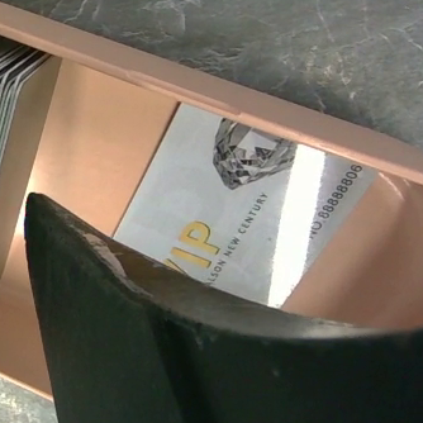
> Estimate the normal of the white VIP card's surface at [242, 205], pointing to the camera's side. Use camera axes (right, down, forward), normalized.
[0.13, 0.41, -0.90]
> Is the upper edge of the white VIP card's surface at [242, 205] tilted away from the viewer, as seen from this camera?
no
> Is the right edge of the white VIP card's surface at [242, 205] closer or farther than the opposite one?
farther
